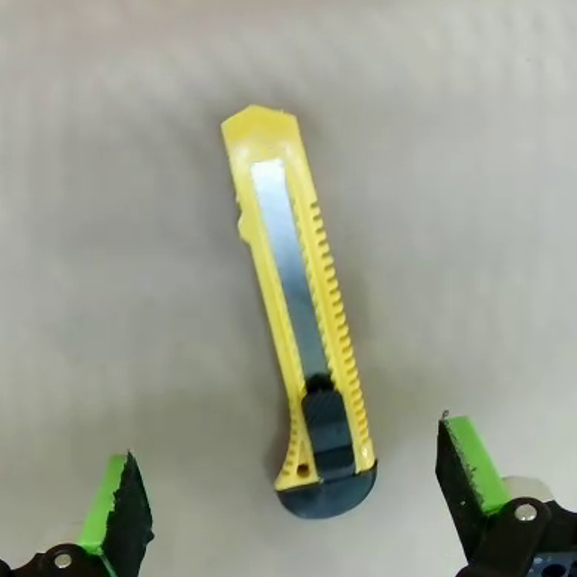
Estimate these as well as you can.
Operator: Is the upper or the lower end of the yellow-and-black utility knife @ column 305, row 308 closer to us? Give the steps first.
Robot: Ends: upper column 258, row 104; lower column 347, row 513
Axis, lower to upper (right, down, forward): x=-0.22, y=-0.95, z=-0.22
Result: the upper end
